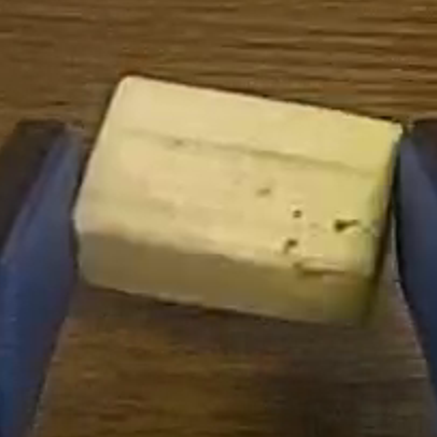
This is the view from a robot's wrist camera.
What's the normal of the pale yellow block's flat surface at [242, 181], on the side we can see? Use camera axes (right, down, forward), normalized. x=-0.04, y=-0.60, z=-0.80
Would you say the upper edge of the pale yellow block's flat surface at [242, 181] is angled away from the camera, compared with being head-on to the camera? yes
